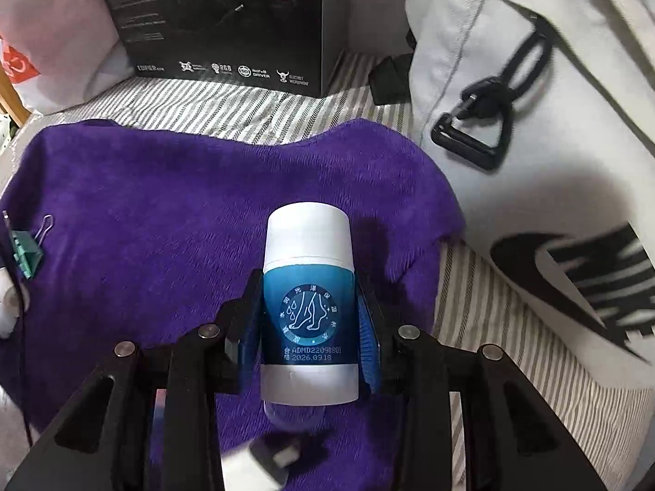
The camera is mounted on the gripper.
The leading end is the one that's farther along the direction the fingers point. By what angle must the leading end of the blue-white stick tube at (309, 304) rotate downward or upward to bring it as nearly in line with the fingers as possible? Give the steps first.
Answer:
Ends: upper (307, 202); lower (312, 405)
Axis, lower to upper (right, down, forward): [-0.05, -0.94, 0.33]
Fingers: [-0.06, -0.39, 0.92]
Result: Turn it 48 deg down
